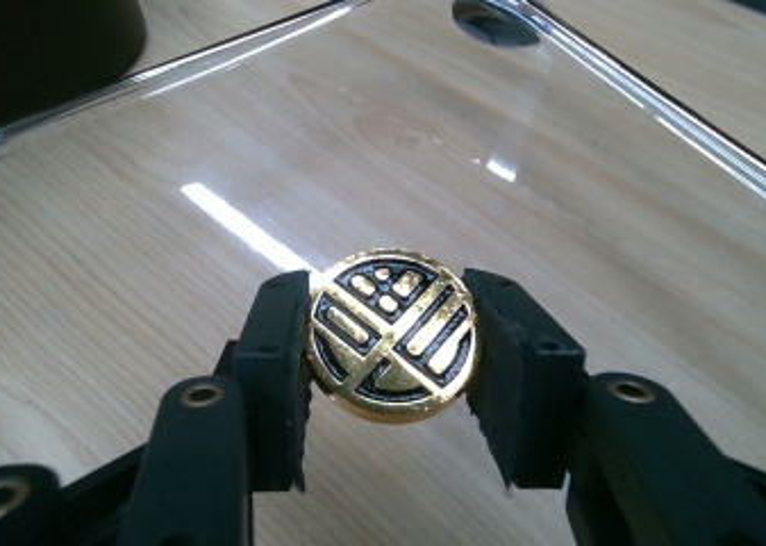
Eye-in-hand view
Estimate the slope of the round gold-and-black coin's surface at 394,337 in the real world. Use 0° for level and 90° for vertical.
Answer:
5 deg.
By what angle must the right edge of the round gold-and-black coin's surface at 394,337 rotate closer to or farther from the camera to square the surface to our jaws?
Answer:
Turn it 4 deg farther from the camera.
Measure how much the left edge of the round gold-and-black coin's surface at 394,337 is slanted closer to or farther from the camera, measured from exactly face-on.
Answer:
2 deg closer.
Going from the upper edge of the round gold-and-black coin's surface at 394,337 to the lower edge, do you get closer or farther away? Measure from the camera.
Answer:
Closer.
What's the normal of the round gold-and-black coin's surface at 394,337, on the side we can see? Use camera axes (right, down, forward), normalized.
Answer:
[0.00, -0.50, -0.87]
